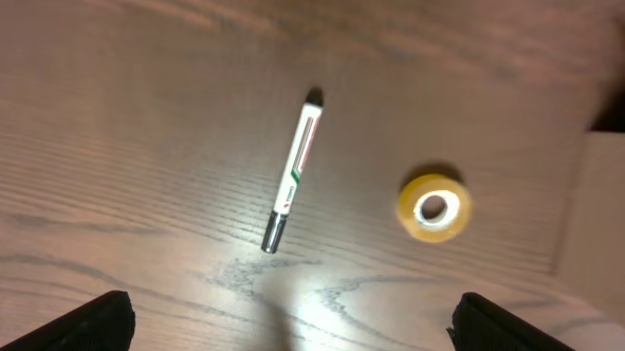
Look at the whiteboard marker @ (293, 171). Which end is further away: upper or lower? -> Lower
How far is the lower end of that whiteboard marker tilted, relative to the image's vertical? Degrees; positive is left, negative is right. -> 17
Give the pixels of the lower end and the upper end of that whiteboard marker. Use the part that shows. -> (267, 252) and (319, 88)
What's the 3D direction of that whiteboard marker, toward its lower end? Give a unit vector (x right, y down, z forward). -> x=-0.30, y=0.94, z=0.15
